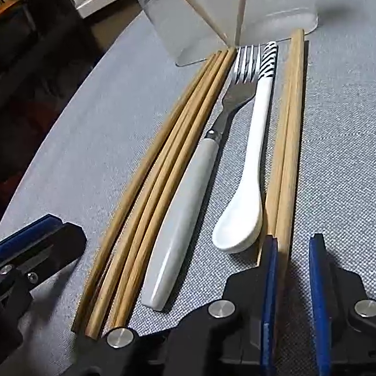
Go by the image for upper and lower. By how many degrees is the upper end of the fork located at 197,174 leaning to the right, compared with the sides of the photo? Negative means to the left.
23
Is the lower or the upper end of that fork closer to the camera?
The lower end.
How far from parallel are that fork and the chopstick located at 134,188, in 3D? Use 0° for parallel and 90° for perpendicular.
4°.
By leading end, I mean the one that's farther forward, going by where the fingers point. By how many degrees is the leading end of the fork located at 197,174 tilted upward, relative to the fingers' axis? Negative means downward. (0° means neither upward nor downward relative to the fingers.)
33
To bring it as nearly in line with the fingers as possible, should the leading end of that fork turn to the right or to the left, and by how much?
Turn it 10° to the left.
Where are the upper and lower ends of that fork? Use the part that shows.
257,45 and 147,307
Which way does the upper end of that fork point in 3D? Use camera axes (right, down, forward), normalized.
x=0.33, y=-0.77, z=0.54
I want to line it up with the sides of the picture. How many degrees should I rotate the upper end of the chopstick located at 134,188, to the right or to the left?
Turn it 27° to the left.
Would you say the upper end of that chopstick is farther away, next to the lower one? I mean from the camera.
Yes.
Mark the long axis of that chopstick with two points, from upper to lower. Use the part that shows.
213,52 and 73,331
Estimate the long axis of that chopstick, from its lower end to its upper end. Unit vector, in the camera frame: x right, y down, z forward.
x=0.35, y=-0.81, z=0.47
